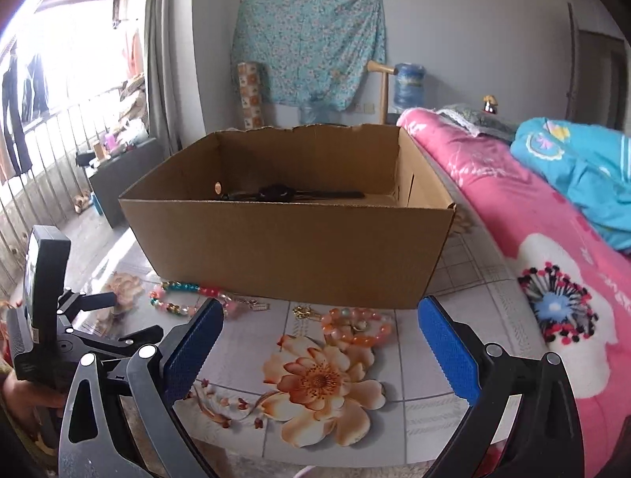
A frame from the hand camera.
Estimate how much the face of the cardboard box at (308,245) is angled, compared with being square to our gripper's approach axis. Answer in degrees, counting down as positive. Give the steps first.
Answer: Normal (right, down, forward): x=-0.16, y=0.63, z=-0.76
Fingers: x=0.02, y=-0.27, z=0.96
Result: 24
